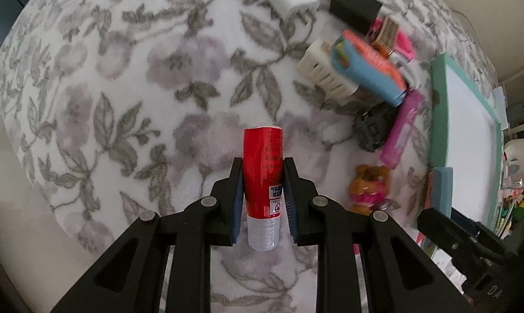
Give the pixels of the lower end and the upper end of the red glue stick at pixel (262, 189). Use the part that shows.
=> (265, 250) and (259, 126)
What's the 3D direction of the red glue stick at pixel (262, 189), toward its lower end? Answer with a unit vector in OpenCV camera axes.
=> (0.04, 0.99, 0.11)
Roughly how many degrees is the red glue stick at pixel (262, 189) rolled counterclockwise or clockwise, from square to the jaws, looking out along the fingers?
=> 3 deg CCW.
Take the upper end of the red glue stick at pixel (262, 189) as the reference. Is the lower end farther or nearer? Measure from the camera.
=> Farther.
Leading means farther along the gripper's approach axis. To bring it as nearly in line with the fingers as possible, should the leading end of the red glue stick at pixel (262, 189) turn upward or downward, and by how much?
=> Turn it 68 deg down.
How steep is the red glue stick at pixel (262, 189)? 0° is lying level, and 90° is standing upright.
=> 8 deg.
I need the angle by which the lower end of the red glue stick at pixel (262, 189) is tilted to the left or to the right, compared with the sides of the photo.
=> 3 deg right.
